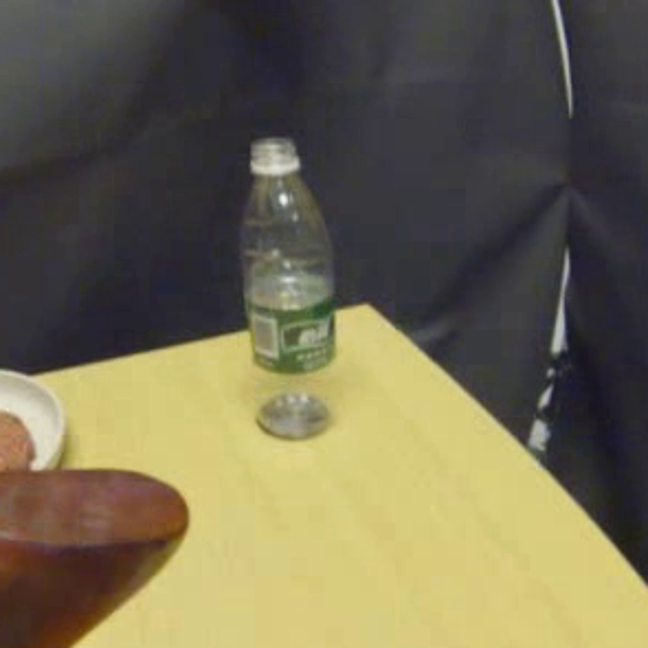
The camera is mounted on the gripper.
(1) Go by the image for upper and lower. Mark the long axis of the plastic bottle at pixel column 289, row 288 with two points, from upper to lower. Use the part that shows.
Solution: column 269, row 138 and column 295, row 438
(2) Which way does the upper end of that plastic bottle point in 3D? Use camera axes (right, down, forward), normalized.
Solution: (-0.03, -0.95, -0.31)
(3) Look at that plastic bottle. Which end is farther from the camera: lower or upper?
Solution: Lower.
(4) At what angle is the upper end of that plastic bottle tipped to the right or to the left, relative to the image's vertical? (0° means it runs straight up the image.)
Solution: 5° left.
